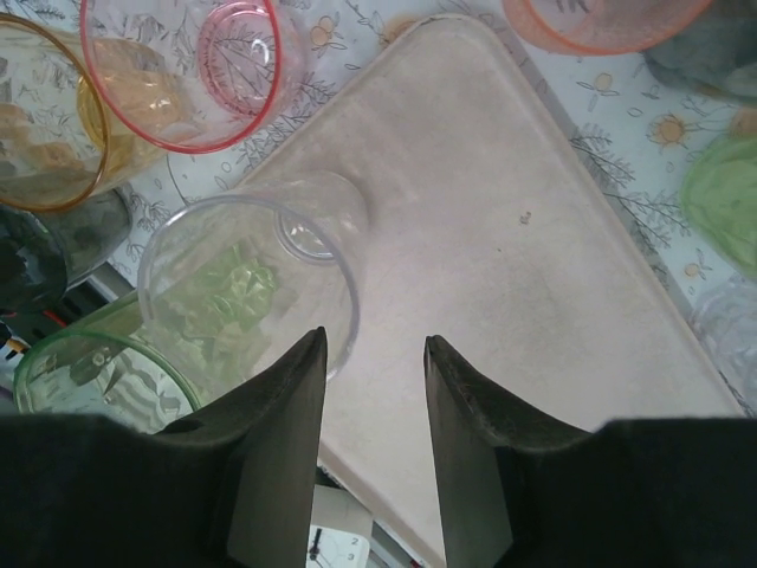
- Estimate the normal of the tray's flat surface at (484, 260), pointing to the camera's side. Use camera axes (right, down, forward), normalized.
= x=-0.09, y=0.37, z=-0.92
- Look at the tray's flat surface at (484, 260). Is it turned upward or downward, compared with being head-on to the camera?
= down
